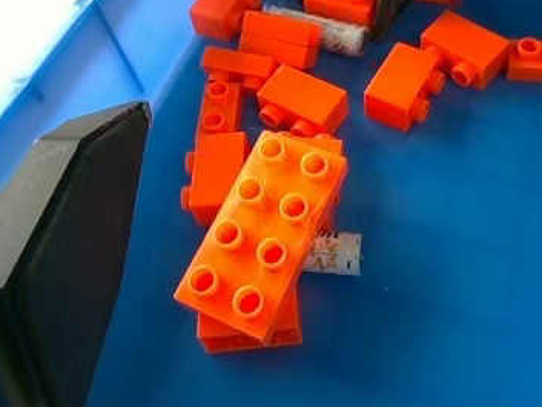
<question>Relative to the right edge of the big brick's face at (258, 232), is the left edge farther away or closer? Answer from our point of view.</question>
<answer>farther away</answer>
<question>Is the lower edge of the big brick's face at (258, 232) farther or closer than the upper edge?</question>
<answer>closer</answer>
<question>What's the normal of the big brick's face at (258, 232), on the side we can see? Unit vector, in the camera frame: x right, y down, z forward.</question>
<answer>[-0.13, -0.37, -0.92]</answer>
